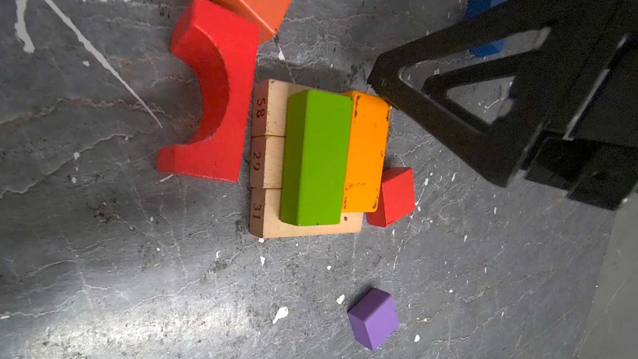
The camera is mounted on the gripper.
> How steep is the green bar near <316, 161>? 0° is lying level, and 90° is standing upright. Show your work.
Ends: lower <309, 226>; upper <323, 89>
Axis, upper to lower (right, down, forward): x=-0.09, y=1.00, z=-0.01
Up: x=0.69, y=0.05, z=-0.72
Result: 0 degrees
